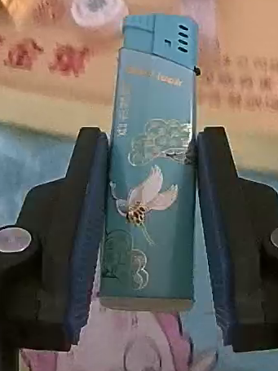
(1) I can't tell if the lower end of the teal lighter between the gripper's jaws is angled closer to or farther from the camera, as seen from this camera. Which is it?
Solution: closer
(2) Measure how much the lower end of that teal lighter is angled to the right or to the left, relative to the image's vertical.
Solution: 3° left
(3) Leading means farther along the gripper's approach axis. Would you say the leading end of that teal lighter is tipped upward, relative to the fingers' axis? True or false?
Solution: true
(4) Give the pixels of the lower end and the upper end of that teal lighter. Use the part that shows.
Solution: 144,310 and 159,14
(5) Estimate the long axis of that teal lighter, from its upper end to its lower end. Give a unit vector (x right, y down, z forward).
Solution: (-0.06, 0.96, -0.27)
